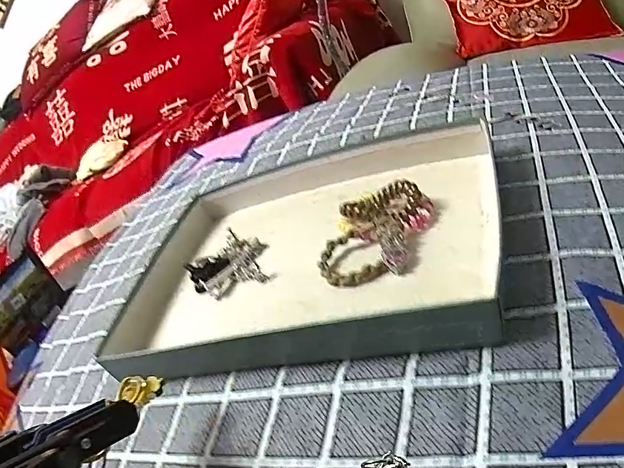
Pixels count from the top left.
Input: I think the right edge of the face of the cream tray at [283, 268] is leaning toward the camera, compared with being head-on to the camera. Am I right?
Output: Yes.
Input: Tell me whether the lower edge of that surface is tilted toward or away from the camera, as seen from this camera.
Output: Toward.
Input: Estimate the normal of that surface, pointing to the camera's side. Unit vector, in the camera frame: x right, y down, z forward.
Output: [-0.41, -0.76, -0.50]
